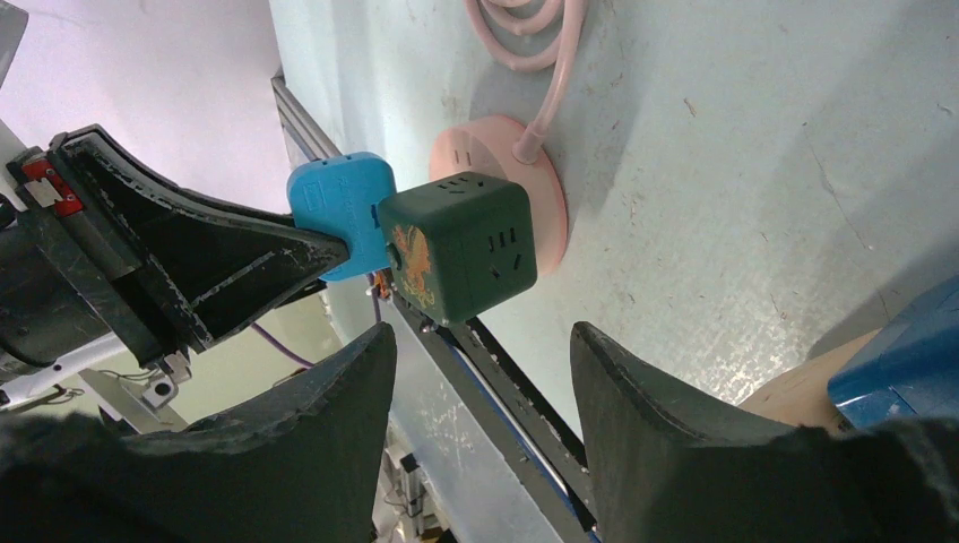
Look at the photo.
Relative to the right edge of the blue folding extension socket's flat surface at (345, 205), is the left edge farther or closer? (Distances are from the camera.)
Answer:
Closer
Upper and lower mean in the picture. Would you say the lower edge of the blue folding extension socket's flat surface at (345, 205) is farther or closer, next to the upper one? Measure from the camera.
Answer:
Farther
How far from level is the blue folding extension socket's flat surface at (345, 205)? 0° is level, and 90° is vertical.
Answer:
81°
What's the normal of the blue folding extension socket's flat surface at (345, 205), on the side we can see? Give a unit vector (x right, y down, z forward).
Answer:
x=0.42, y=0.37, z=-0.83
